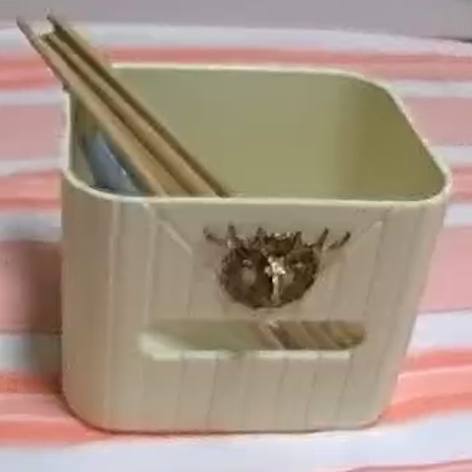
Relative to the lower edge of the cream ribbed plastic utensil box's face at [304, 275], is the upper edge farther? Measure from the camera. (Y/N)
N
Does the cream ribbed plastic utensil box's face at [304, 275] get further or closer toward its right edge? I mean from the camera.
further
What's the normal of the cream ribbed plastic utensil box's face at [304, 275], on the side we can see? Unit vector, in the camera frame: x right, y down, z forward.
x=0.14, y=0.56, z=-0.82
